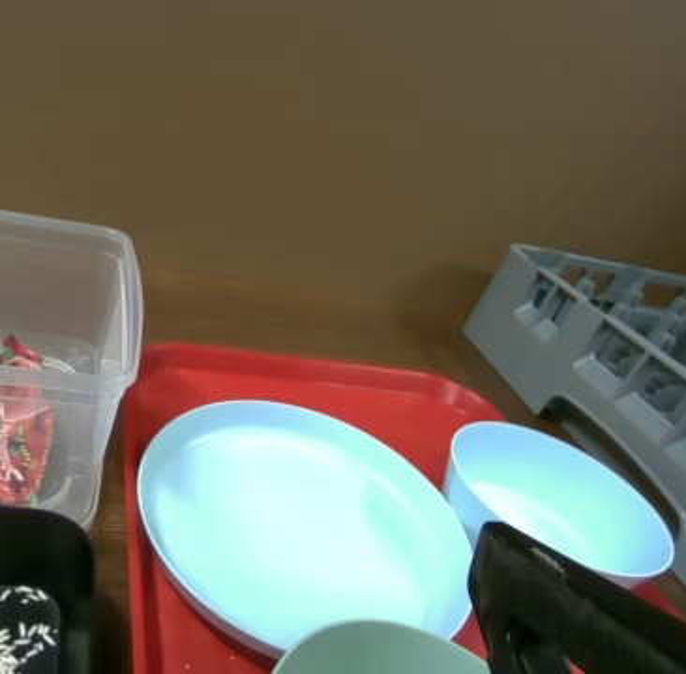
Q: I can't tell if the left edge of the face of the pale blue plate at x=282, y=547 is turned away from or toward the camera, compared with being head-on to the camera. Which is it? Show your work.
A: Normal (right, down, forward): (0.32, -0.84, -0.44)
Result: Toward.
